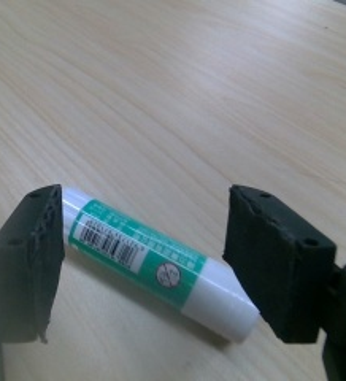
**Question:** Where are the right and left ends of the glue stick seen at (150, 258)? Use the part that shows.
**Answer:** (256, 320) and (54, 202)

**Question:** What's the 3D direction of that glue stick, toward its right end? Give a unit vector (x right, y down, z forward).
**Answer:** x=0.88, y=0.45, z=-0.17

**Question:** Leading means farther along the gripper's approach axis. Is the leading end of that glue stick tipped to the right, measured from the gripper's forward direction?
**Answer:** No

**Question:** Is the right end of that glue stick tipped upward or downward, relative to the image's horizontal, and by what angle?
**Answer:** Down by 30°

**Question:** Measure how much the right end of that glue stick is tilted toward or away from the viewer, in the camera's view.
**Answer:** Toward by 9°

